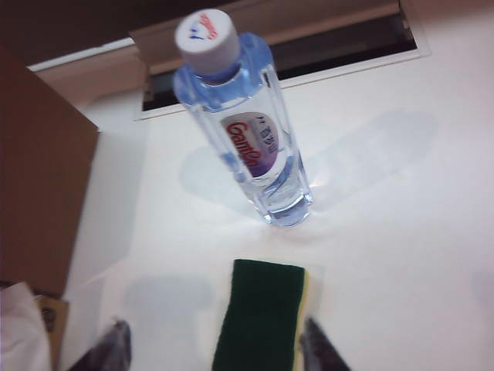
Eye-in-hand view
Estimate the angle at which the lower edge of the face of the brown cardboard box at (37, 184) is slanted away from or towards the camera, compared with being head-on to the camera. Towards by 10°.
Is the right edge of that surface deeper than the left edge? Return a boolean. True
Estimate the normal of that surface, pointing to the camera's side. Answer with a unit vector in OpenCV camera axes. [0.96, -0.12, -0.24]
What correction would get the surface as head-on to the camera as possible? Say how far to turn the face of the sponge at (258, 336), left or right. Turn it right by 11°.
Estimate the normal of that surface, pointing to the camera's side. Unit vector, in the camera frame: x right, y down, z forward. [-0.22, -0.47, -0.85]
